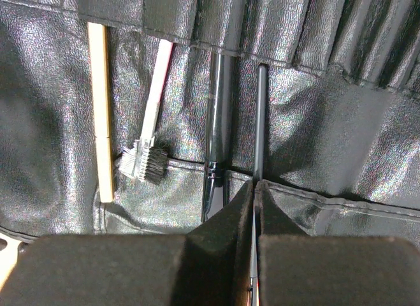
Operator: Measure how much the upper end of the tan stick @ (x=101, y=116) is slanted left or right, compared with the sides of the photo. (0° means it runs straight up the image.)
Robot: 4 degrees left
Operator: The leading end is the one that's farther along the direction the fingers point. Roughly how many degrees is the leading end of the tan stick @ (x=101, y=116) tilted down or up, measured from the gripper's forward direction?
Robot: 64 degrees up
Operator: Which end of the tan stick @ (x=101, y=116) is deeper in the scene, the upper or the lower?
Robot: lower
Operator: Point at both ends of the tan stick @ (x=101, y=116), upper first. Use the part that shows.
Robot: (x=95, y=23) and (x=107, y=202)
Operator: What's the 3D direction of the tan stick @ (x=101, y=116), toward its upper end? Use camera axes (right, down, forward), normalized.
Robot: x=0.09, y=-0.90, z=-0.43
